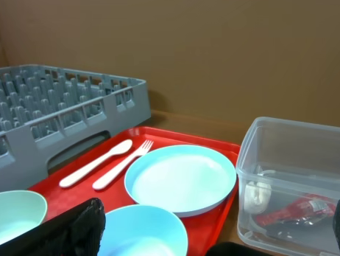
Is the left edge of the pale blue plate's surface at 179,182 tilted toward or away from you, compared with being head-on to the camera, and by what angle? away by 5°
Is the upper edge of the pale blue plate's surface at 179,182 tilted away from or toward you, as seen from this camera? away
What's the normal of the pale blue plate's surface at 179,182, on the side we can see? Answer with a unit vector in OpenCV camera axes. (-0.06, -0.89, -0.46)
